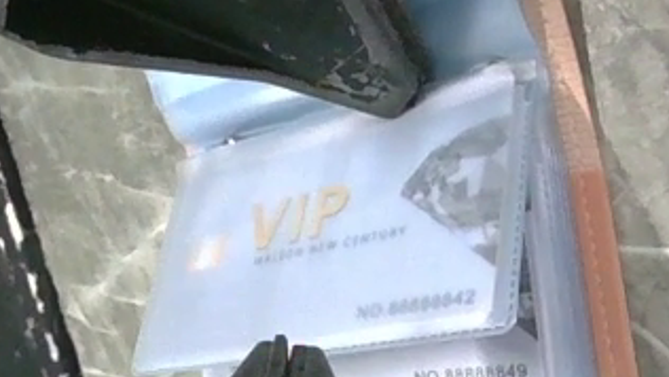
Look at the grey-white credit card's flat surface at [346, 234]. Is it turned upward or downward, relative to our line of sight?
up
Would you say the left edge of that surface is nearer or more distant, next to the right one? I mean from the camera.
more distant
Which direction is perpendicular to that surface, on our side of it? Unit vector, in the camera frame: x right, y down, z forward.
(-0.60, -0.42, -0.68)
